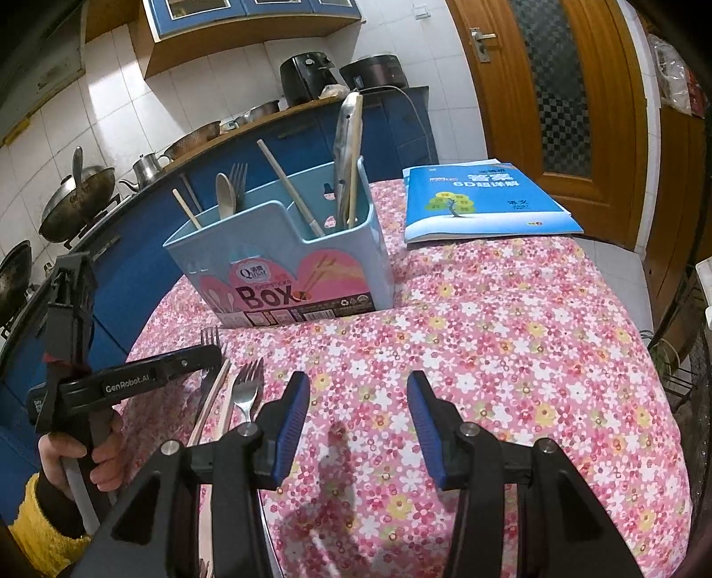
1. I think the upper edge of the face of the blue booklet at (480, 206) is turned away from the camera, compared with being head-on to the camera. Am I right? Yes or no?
yes
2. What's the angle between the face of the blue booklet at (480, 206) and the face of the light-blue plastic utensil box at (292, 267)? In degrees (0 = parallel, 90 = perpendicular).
88 deg
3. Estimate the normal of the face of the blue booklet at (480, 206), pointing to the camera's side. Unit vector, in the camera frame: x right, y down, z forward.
(-0.23, -0.78, -0.59)
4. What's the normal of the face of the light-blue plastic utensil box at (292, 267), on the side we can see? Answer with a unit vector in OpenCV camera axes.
(-0.06, 0.65, -0.76)
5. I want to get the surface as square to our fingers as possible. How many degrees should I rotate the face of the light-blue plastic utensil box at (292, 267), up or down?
turn it up by 30 deg
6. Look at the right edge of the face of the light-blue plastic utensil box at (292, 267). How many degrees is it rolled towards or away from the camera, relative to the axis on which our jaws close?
towards by 4 deg
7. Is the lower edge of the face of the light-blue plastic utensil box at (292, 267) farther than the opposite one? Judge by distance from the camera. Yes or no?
yes
